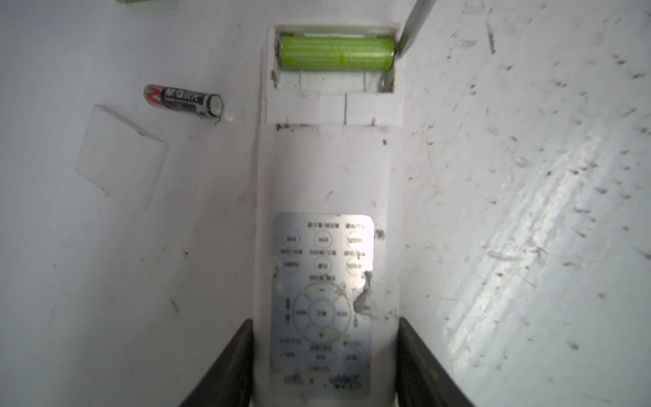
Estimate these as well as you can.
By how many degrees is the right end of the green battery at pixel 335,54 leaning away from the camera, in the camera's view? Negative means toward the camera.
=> -4
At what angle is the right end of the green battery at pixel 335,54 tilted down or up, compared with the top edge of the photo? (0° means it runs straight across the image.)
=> 1° down.
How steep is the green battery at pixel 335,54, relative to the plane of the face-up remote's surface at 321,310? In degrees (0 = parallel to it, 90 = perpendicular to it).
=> 3°.
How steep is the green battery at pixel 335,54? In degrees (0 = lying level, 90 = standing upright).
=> 10°.
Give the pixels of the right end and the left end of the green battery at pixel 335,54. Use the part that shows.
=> 394,55 and 278,53
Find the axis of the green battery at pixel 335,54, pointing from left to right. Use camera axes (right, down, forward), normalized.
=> x=0.99, y=0.07, z=-0.08
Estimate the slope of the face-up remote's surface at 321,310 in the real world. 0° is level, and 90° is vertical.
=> 13°.
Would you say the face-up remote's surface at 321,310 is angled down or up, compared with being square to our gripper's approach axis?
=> Up.
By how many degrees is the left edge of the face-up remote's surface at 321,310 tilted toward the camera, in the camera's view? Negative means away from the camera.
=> -3
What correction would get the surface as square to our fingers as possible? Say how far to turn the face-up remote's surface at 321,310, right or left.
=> Turn it 3° right.
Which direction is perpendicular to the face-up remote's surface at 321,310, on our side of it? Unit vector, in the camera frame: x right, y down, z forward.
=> x=-0.03, y=-0.01, z=-1.00
